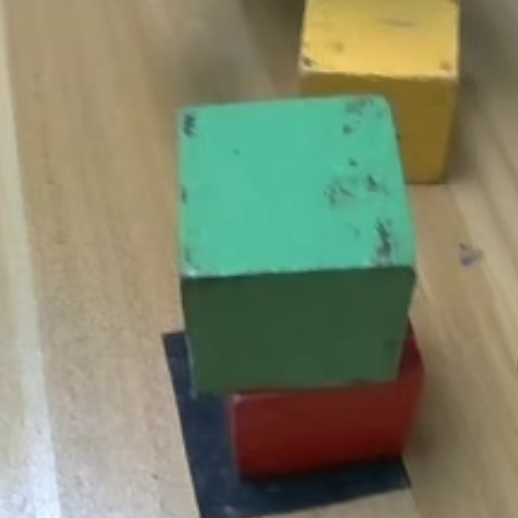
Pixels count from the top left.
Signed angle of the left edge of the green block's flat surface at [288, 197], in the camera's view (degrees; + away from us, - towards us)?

-3

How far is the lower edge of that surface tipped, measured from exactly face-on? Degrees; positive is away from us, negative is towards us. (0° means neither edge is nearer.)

-40

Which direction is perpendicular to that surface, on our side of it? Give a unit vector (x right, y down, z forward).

x=0.02, y=-0.59, z=-0.81

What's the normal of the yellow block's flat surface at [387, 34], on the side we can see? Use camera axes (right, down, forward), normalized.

x=-0.01, y=-0.60, z=-0.80

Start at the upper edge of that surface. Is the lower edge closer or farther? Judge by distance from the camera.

closer

